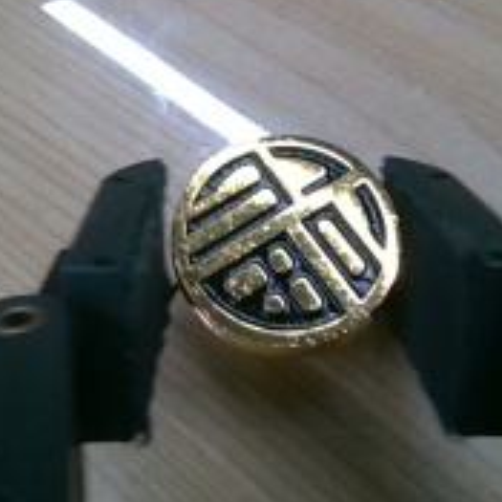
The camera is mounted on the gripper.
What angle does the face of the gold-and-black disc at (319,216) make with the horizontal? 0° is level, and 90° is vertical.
5 degrees.
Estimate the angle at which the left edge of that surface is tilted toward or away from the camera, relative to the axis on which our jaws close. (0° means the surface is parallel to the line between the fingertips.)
2 degrees away.
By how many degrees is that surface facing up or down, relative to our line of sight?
23 degrees up.
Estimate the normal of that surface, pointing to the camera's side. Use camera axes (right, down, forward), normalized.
(0.02, -0.33, -0.94)
